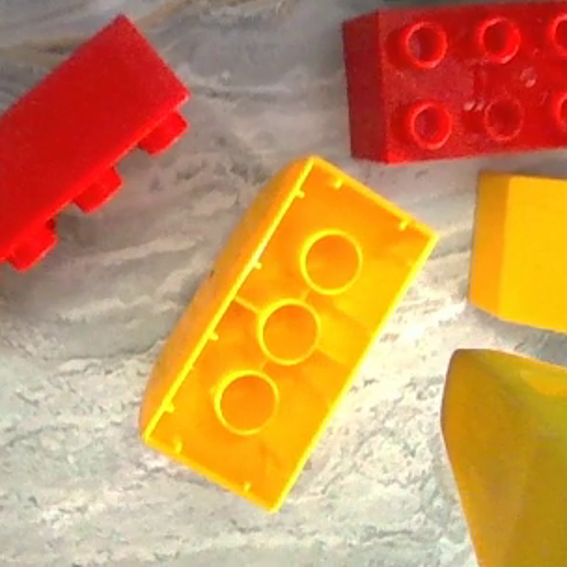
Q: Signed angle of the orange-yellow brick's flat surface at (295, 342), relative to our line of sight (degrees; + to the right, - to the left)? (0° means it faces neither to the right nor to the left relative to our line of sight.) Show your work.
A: Normal (right, down, forward): (0.25, 0.15, -0.96)
Result: 16
